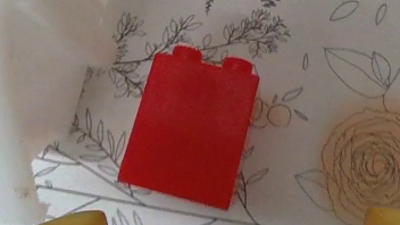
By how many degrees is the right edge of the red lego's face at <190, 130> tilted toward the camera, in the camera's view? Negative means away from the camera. 6
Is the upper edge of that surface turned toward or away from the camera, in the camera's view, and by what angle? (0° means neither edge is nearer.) 7 degrees away
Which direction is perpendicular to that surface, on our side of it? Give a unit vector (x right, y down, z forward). (-0.09, -0.16, -0.98)
